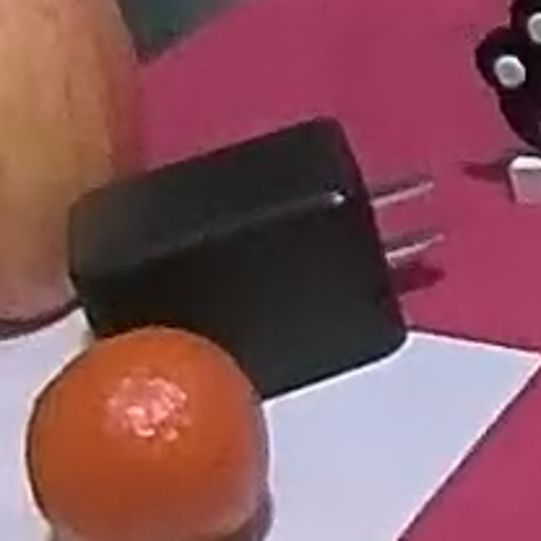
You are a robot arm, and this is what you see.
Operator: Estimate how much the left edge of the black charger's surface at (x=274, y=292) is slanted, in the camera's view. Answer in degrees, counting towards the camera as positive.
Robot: 8
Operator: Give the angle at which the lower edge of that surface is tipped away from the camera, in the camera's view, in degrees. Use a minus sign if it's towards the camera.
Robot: 23
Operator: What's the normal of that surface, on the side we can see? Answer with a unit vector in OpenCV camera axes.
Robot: [0.13, 0.38, -0.92]
